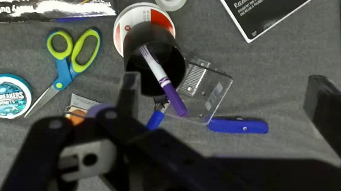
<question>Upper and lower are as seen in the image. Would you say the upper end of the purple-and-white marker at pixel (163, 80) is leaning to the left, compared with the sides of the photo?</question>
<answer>yes</answer>
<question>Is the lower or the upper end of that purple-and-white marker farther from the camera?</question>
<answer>the upper end</answer>
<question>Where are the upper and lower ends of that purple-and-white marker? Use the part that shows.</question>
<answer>(142, 45) and (184, 115)</answer>
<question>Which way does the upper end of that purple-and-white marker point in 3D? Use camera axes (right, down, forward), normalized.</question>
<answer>x=-0.51, y=-0.82, z=0.27</answer>
